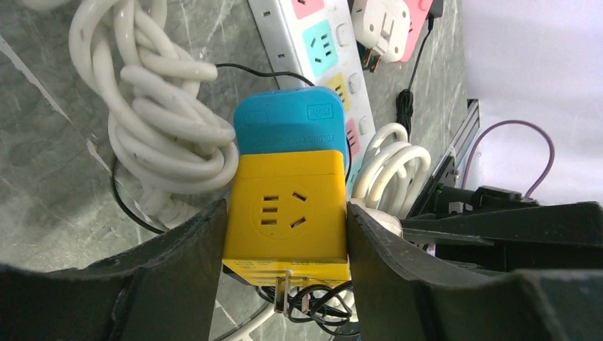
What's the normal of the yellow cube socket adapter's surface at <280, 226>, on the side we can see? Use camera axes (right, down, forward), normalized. (-0.04, -0.46, -0.89)
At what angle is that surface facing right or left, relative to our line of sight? 6 degrees left.
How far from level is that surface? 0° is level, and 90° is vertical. 60 degrees.
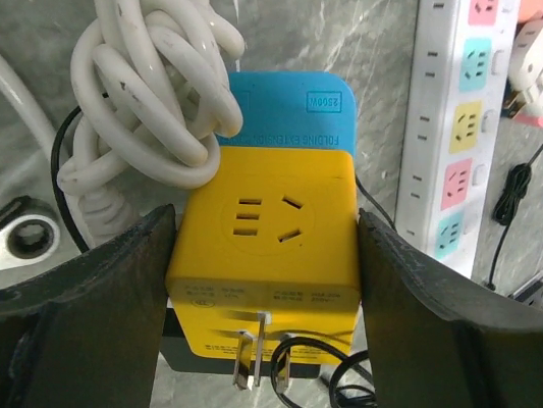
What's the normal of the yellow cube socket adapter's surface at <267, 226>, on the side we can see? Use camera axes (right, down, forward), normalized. (-0.04, -0.62, -0.79)
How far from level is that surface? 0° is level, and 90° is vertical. 69 degrees.
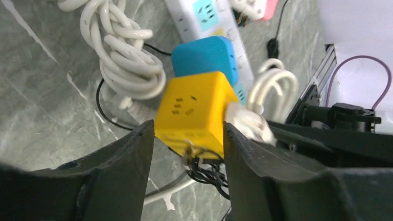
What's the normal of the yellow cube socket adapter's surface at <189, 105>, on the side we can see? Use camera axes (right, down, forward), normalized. (-0.35, -0.48, -0.80)
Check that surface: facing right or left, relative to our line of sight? Left.
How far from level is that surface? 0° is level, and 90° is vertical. 73 degrees.
